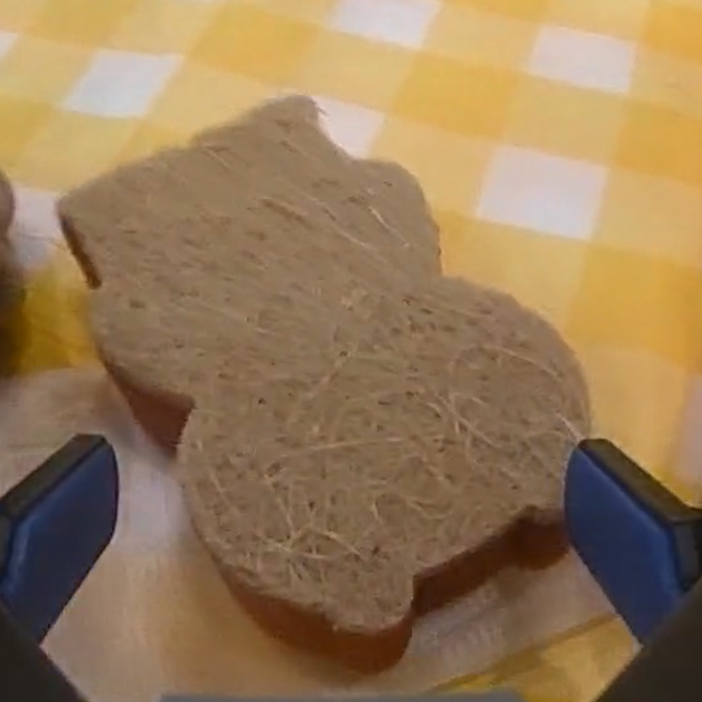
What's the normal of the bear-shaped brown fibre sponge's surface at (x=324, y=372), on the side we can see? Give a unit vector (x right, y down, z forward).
x=-0.04, y=-0.55, z=-0.83
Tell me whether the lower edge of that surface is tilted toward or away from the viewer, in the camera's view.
Toward.
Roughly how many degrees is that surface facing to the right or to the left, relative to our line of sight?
Left by 4 deg.
